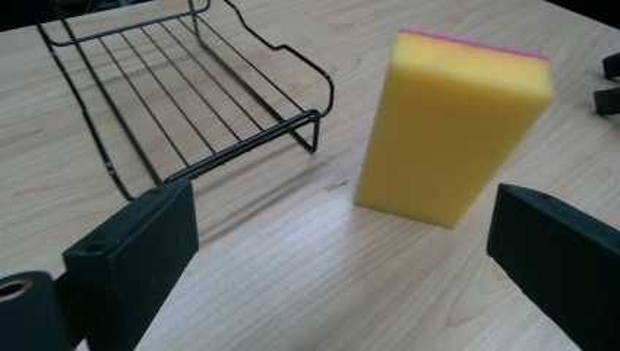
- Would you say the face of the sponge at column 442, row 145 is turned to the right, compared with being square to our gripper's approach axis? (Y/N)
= N
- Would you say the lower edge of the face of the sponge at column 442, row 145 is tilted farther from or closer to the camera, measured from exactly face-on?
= farther
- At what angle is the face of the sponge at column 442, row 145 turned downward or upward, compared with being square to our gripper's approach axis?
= 32° down
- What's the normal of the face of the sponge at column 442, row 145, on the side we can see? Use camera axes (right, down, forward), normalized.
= (-0.26, 0.73, -0.63)
